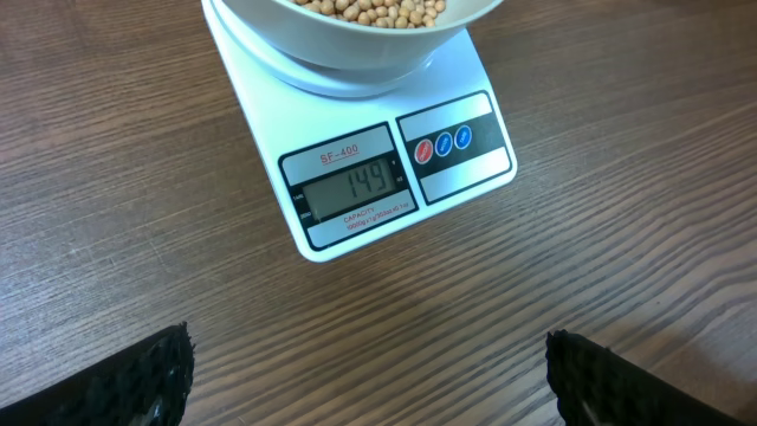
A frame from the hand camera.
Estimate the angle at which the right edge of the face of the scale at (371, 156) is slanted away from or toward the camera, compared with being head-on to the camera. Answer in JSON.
{"direction": "away", "degrees": 17}
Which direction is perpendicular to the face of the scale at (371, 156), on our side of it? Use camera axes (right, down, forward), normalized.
(0.30, -0.04, -0.95)
